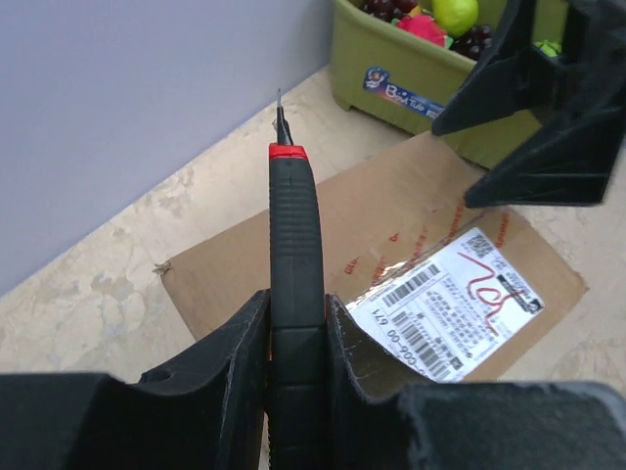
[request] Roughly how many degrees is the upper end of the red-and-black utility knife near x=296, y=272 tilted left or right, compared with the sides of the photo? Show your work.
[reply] Ends: upper x=290, y=90; lower x=303, y=469
Result: 2 degrees left.
